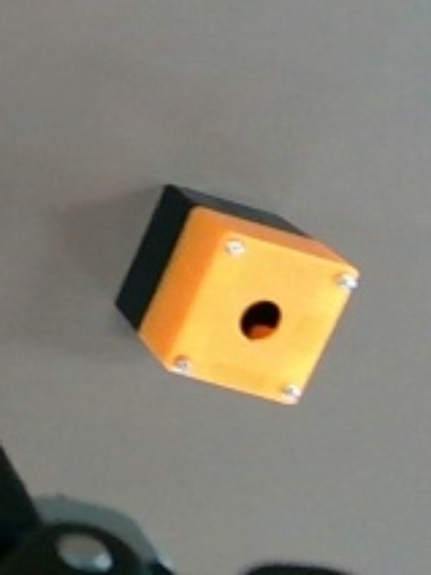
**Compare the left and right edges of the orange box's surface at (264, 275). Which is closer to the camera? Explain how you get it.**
Normal (right, down, forward): [0.45, 0.42, -0.79]
Result: Left.

